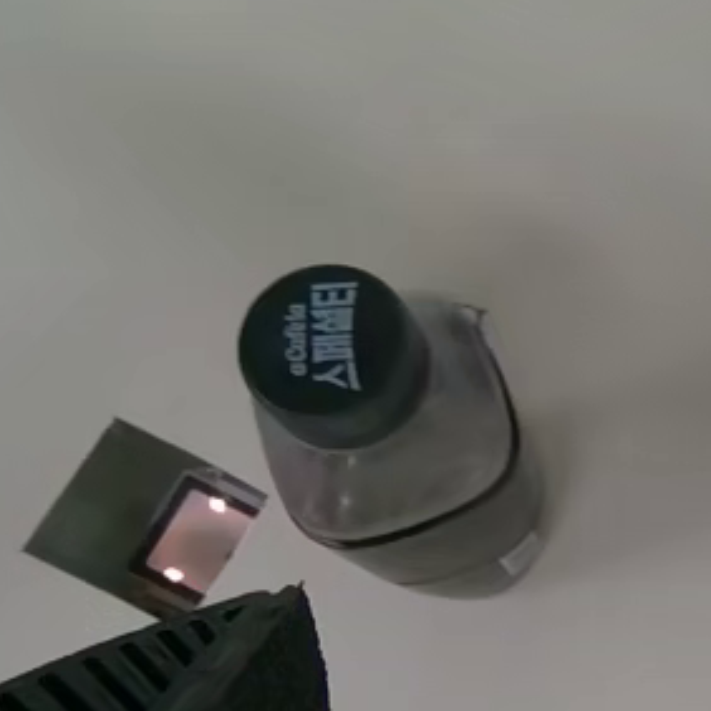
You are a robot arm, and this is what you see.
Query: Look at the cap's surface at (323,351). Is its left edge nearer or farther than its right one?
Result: Farther.
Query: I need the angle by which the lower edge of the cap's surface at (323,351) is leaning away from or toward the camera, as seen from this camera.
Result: 22° toward.
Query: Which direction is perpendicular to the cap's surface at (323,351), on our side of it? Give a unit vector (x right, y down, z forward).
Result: (-0.28, -0.36, -0.89)
